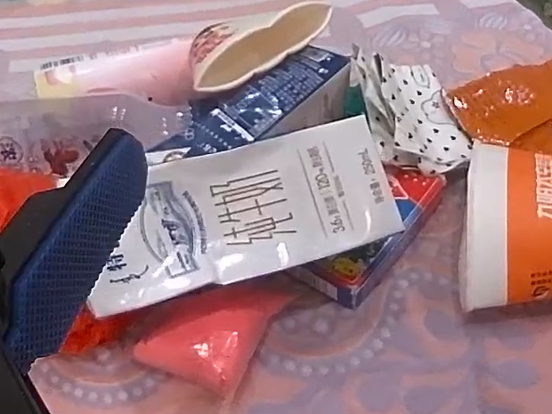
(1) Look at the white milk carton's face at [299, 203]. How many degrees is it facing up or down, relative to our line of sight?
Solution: 4° up
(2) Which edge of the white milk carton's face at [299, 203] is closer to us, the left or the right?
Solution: the left edge
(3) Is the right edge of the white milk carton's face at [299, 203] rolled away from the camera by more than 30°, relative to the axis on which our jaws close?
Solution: no
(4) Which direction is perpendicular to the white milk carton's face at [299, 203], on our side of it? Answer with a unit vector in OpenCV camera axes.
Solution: x=0.10, y=-0.07, z=-0.99
